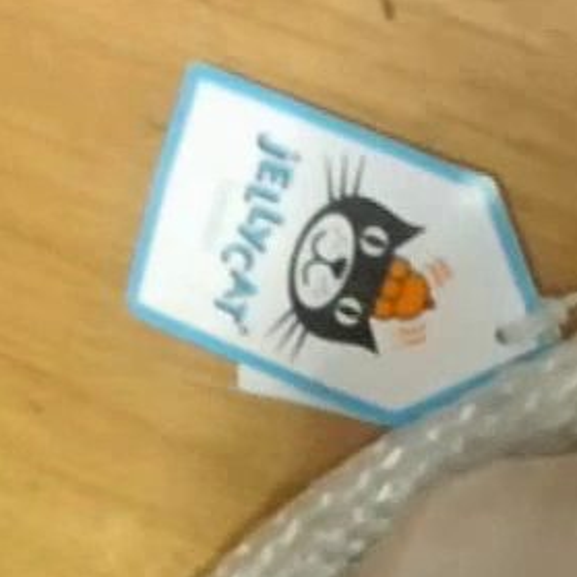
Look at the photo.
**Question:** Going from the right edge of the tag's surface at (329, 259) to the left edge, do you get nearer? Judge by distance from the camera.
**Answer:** No.

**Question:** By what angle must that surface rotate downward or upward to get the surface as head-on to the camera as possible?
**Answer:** Turn it upward by 15 deg.

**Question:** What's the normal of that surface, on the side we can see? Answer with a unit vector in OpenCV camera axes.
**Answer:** x=-0.26, y=0.28, z=-0.93

